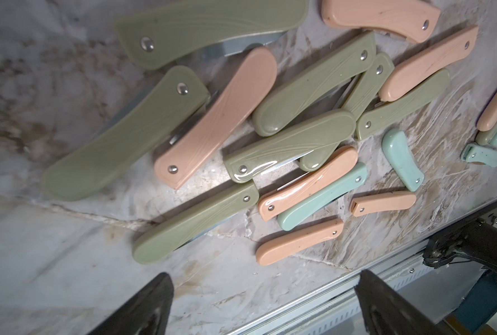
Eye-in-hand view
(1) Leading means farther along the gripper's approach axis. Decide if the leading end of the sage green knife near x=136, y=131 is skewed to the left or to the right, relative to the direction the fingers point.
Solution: Right.
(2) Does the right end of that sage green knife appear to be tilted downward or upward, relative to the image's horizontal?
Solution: Up.
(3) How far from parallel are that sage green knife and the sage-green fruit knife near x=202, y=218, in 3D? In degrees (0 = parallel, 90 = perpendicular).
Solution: 12 degrees.
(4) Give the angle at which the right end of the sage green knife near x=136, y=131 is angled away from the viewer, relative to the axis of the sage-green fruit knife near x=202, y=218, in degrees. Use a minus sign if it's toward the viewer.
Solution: 0
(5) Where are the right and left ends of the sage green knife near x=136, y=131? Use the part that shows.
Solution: x=199, y=78 and x=55, y=199
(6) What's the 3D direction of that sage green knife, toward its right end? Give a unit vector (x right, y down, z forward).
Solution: [0.78, -0.63, -0.03]
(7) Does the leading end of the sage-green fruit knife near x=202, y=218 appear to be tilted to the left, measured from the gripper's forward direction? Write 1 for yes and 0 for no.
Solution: 0
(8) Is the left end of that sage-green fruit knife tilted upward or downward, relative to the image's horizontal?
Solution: Down.
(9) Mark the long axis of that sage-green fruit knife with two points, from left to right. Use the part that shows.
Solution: x=133, y=258 and x=255, y=186
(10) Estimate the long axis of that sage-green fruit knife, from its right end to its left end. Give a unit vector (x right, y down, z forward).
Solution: [-0.88, 0.47, -0.06]
